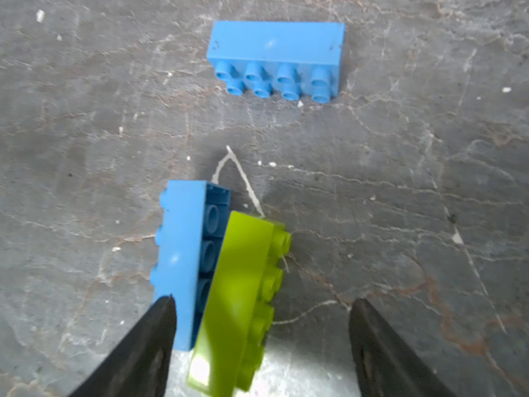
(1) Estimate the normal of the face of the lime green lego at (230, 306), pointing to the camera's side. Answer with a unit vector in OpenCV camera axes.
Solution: x=-0.24, y=-0.08, z=-0.97
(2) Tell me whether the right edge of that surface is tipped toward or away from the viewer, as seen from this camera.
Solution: toward
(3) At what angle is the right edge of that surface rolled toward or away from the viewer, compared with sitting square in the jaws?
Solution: 14 degrees toward
